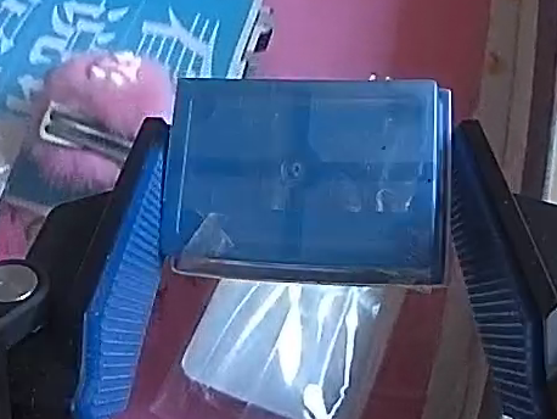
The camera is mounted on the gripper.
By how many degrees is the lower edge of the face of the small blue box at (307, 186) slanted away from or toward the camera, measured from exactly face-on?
Toward the camera by 4°.
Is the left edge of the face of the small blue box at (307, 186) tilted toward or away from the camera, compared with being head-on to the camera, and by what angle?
Away from the camera by 3°.
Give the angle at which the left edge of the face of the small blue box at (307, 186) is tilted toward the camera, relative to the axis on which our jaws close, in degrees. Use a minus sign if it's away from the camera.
-3
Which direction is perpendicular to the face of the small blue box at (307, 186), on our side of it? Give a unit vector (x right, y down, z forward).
x=-0.10, y=-0.04, z=-0.99
